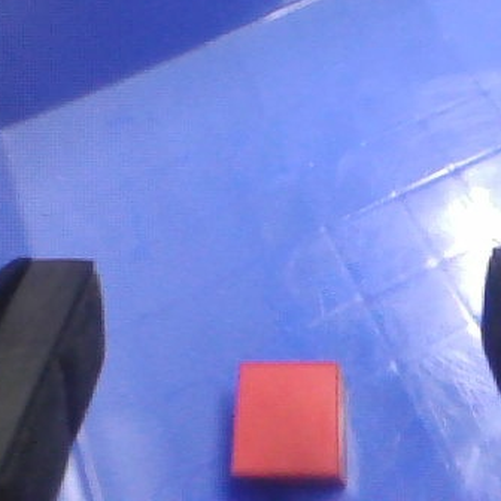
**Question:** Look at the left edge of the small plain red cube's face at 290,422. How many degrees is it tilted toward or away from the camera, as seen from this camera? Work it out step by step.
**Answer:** Normal (right, down, forward): x=-0.17, y=-0.32, z=-0.93
Result: 7 degrees away

